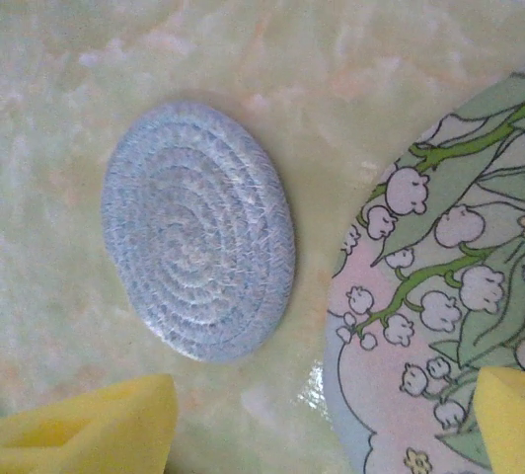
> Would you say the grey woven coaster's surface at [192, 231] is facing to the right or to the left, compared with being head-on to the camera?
left
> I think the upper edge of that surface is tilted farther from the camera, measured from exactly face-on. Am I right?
no
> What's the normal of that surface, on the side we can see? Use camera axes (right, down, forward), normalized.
(-0.63, 0.15, -0.76)
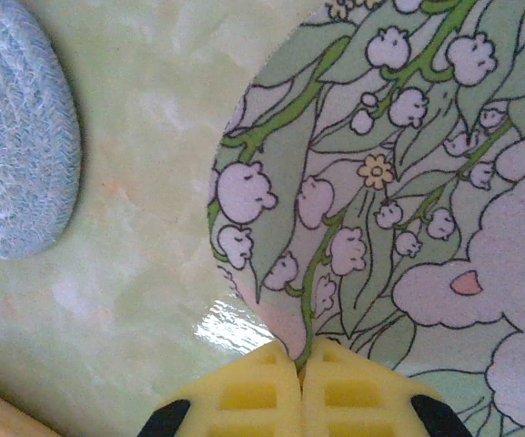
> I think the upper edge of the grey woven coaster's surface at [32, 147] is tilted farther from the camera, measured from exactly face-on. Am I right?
no
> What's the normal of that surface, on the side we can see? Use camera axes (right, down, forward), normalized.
(-0.44, 0.23, -0.87)
